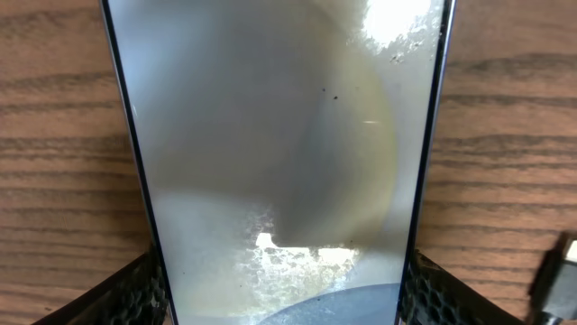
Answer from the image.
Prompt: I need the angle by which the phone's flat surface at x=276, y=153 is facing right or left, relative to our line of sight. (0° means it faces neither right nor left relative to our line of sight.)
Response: 4° left

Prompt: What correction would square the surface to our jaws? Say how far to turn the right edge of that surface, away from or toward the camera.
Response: turn it 1° away from the camera

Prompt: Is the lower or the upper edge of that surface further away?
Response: the lower edge

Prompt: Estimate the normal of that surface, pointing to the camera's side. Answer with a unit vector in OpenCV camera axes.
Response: (-0.02, 0.34, -0.94)

